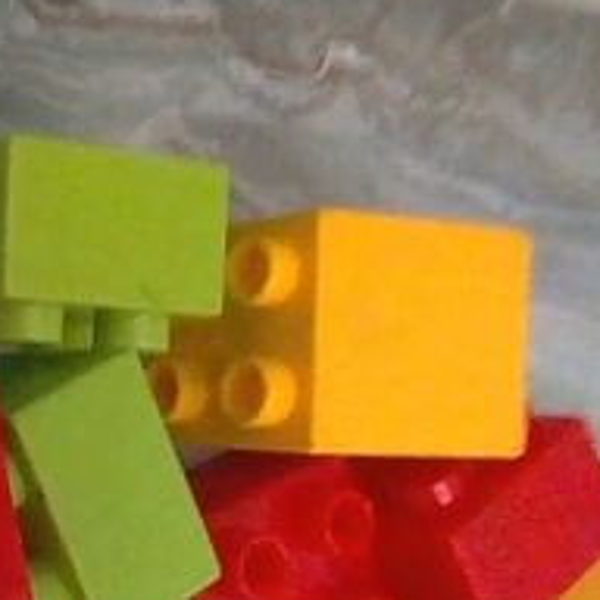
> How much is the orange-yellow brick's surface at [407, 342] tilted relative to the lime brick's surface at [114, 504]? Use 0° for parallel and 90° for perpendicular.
1°
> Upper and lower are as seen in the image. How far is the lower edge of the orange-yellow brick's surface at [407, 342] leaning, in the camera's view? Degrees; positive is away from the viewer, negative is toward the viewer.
-2
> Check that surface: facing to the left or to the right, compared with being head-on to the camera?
Right
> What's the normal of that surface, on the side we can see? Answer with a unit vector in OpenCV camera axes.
[0.71, -0.05, -0.70]
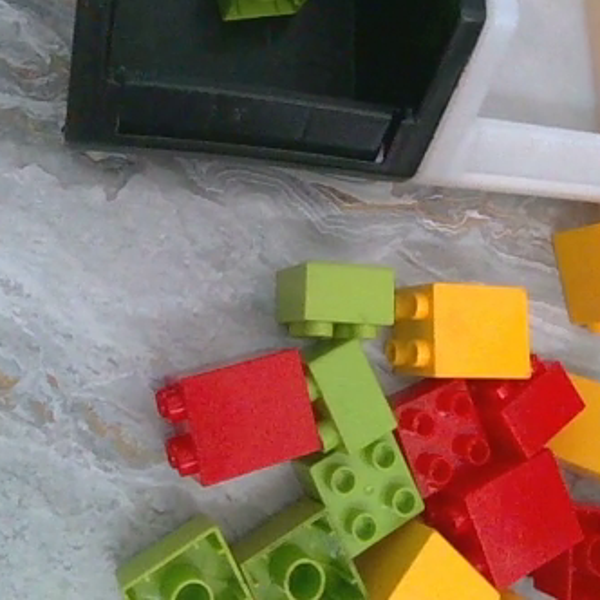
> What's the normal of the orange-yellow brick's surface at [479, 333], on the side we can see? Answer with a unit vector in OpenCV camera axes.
[0.32, -0.05, -0.95]
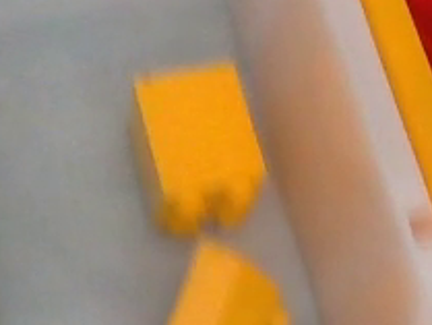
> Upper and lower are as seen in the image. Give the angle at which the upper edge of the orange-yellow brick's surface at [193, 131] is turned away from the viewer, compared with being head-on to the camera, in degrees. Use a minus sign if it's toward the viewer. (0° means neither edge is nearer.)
24
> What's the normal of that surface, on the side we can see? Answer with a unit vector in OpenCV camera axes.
[0.10, -0.36, -0.93]
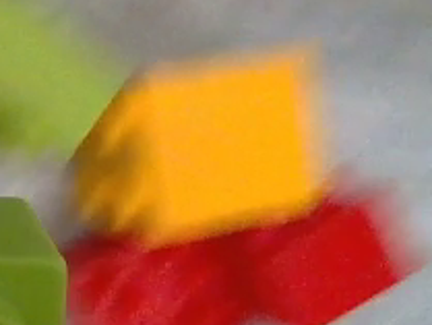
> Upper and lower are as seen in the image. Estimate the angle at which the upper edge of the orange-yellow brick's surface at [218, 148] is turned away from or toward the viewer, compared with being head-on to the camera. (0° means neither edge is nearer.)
Toward by 1°
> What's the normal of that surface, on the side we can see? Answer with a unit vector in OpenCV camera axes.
[0.54, 0.03, -0.84]
